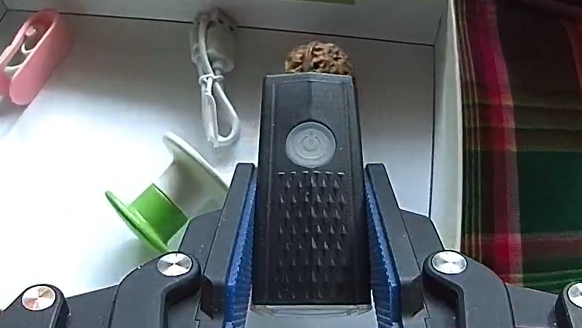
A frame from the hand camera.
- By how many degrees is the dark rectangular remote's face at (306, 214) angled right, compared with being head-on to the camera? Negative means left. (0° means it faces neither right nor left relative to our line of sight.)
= -1
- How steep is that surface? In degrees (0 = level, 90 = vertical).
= 1 degree.
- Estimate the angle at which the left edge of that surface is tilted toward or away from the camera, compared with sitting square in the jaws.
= 2 degrees away.
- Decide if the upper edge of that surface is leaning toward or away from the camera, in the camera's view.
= Away.
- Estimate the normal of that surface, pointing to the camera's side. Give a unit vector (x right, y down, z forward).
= x=-0.05, y=-0.43, z=-0.90
